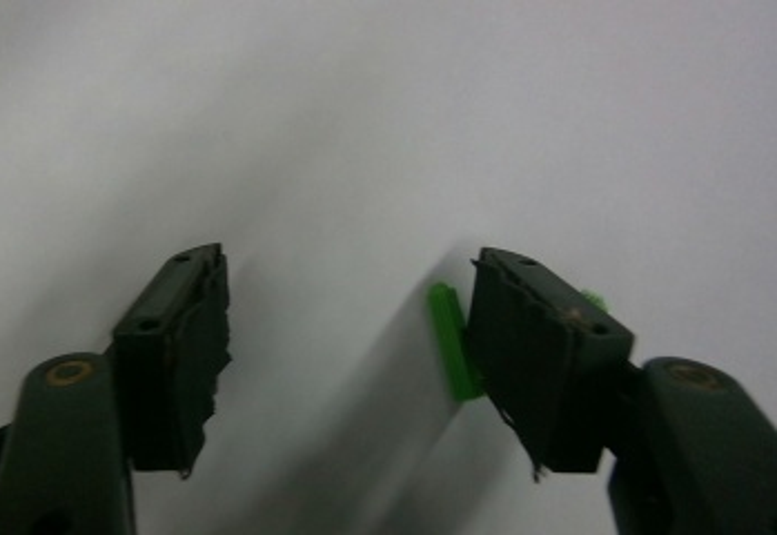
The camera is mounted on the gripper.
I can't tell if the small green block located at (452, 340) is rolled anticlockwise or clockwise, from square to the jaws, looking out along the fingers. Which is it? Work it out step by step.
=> Ends: upper (438, 283); lower (466, 399)
Axis, lower to upper (right, down, forward): (-0.22, -0.97, 0.10)
Fingers: (-0.16, -0.30, 0.94)
Result: anticlockwise
